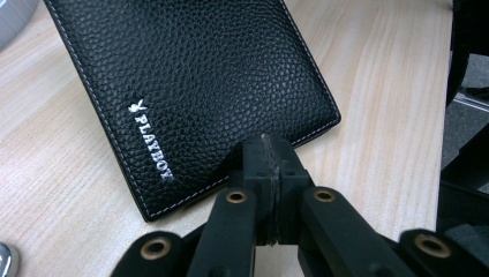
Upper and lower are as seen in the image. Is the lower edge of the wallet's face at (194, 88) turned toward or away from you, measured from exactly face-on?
toward me

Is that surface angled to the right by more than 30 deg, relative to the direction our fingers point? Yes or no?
no

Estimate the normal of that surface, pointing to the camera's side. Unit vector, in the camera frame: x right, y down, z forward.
(0.23, -0.13, -0.97)

